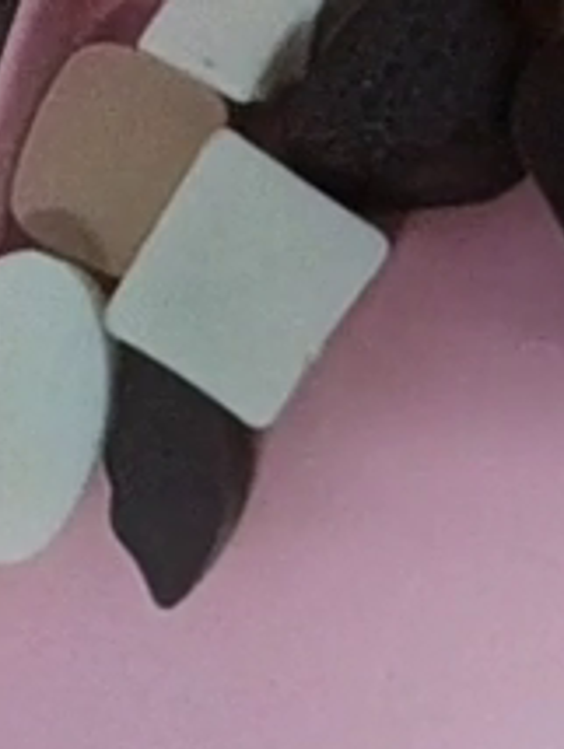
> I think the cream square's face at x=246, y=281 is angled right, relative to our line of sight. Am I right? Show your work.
Normal (right, down, forward): (-0.33, 0.11, -0.94)
Result: nope
